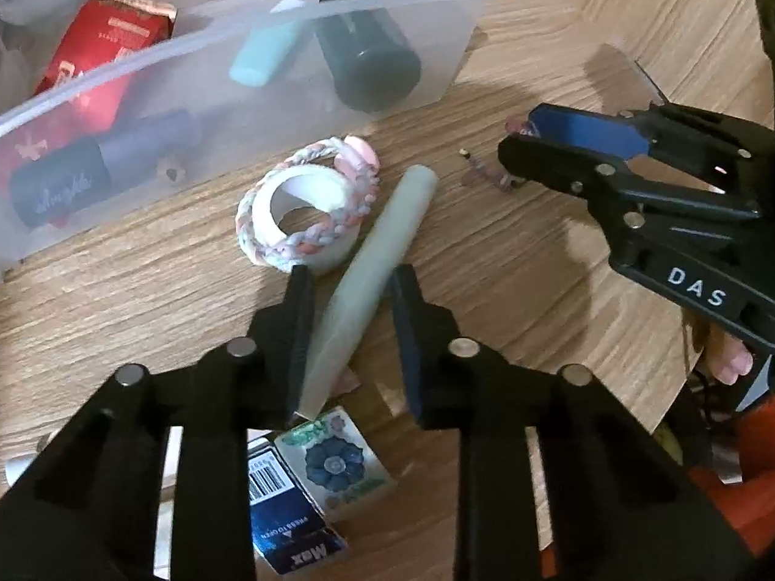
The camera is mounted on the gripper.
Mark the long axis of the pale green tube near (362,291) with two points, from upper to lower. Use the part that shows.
(424,166) and (296,412)
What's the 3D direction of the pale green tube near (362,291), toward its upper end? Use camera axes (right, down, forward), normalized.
[0.39, -0.83, 0.39]
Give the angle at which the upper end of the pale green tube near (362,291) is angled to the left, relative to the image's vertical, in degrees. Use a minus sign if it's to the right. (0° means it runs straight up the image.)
-28
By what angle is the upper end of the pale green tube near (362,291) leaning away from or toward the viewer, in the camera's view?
24 degrees away
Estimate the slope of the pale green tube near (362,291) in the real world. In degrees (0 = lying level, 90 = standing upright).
4 degrees
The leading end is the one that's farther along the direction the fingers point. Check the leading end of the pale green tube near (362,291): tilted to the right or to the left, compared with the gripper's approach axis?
right
